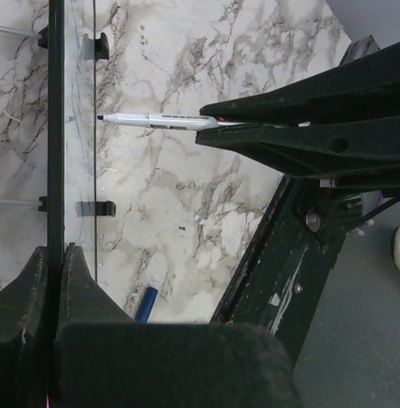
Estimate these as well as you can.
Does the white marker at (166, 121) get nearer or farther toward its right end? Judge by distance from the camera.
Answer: Farther.
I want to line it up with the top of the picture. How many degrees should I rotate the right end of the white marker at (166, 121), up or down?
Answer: Turn it 3° up.
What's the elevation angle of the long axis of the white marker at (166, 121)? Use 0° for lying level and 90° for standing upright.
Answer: 30°.
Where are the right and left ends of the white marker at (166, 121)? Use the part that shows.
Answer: (240, 125) and (97, 118)
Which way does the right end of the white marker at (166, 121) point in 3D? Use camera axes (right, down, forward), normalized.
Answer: [0.97, 0.07, 0.25]
